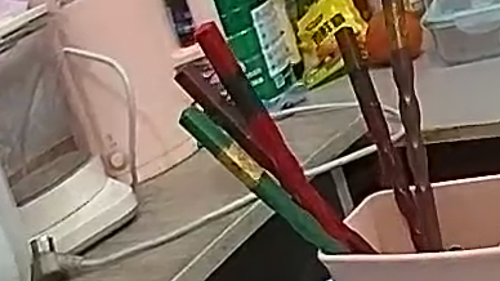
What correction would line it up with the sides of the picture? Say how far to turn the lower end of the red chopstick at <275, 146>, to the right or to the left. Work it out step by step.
Ends: lower <356, 264>; upper <198, 26>
Result: turn it 34 deg left
